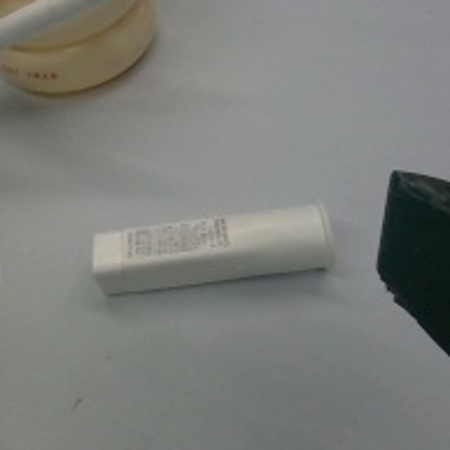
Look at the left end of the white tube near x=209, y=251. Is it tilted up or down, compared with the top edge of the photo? down
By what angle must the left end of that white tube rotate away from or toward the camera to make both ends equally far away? turn it 2 degrees toward the camera
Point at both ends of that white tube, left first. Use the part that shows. x=93, y=268 and x=331, y=233
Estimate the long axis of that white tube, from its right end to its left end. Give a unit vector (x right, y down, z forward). [-0.99, 0.16, -0.01]
